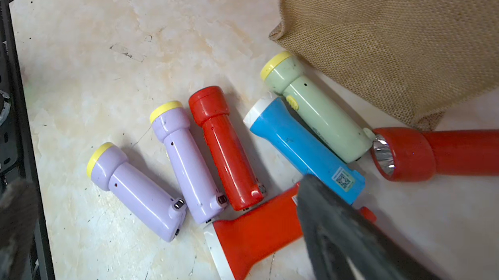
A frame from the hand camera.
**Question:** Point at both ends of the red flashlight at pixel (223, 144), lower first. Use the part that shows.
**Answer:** (250, 207) and (200, 90)

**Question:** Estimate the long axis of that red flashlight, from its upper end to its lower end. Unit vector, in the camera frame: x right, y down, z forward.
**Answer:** (0.43, 0.89, -0.14)

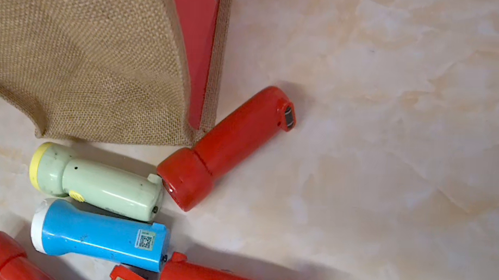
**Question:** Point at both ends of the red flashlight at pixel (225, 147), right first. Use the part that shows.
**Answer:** (286, 94) and (169, 195)

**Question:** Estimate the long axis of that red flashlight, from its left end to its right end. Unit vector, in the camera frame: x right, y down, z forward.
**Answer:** (0.73, -0.58, 0.36)

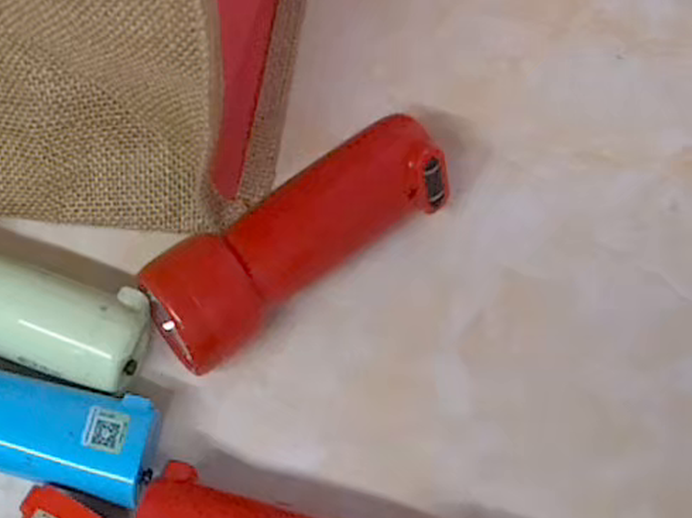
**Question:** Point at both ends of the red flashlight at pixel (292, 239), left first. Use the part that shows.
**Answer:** (161, 334) and (433, 137)

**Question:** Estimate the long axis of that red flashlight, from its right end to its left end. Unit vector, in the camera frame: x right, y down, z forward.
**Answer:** (-0.76, 0.52, -0.38)

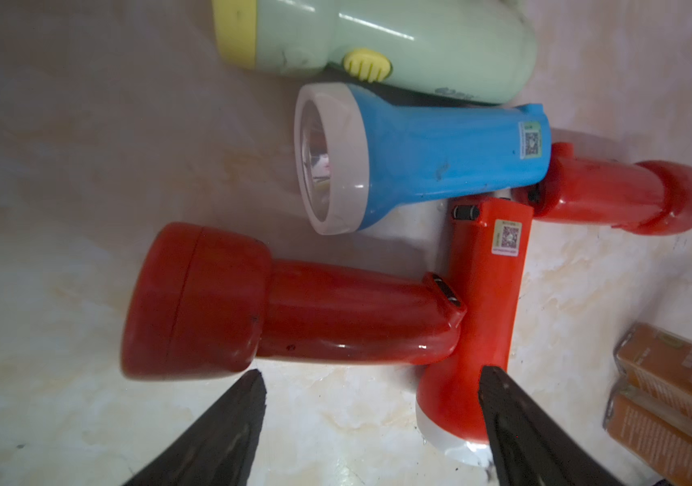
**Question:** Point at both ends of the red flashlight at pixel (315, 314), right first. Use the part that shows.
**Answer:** (466, 325) and (131, 300)

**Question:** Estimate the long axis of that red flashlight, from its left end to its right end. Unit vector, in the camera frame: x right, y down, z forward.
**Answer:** (0.89, 0.19, 0.42)

